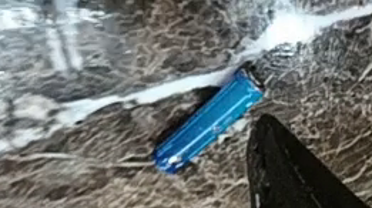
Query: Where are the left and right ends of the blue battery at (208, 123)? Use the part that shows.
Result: (157, 167) and (256, 78)
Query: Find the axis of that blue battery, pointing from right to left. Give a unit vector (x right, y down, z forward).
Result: x=-0.66, y=0.64, z=0.40
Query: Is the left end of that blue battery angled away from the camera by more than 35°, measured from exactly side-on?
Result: no
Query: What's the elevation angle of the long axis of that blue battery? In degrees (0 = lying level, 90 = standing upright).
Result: 0°
